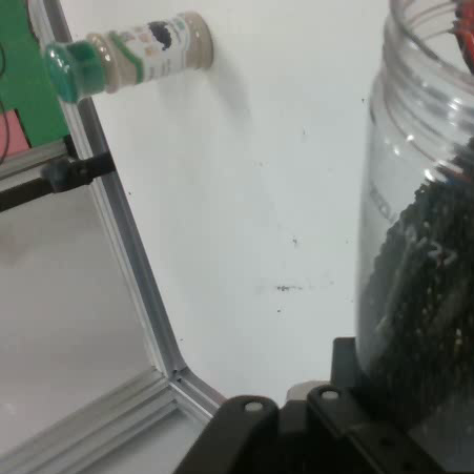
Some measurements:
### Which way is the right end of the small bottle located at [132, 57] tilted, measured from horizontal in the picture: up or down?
Up

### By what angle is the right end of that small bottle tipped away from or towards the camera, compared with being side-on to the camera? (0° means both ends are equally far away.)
24 degrees away

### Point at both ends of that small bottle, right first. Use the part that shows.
[210, 35] and [51, 79]

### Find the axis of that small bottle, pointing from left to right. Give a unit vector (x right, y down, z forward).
x=0.81, y=-0.40, z=0.43

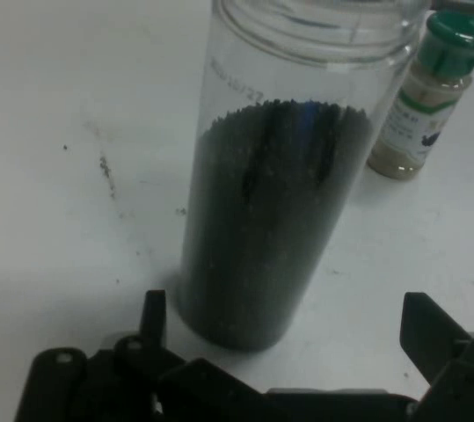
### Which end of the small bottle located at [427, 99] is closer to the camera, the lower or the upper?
Upper

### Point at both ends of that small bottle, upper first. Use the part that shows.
[465, 13] and [392, 177]

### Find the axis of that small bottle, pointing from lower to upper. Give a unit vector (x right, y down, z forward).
x=0.13, y=-0.71, z=-0.69

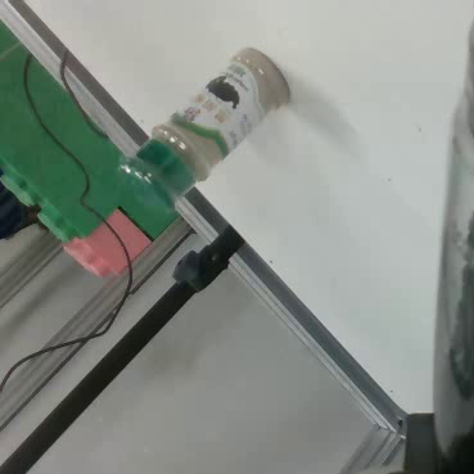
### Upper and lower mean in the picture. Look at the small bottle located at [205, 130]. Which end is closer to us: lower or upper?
Lower

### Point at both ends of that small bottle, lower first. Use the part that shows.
[139, 199] and [271, 61]

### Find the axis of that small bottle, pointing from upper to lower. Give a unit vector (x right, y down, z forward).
x=-0.62, y=0.72, z=-0.30

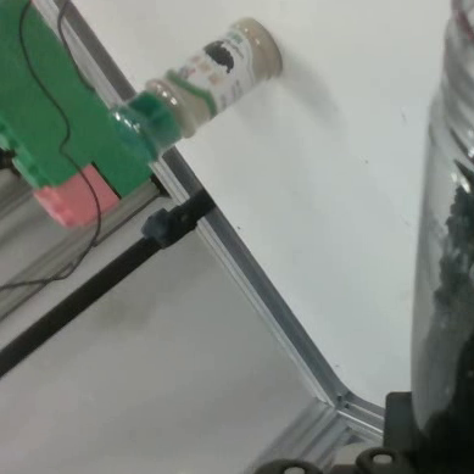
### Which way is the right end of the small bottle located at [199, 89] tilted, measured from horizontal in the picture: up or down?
Up

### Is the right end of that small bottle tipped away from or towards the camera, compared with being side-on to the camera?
Away

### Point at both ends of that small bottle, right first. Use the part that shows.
[270, 34] and [126, 145]

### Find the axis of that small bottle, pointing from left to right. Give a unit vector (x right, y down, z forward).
x=0.70, y=-0.65, z=0.31

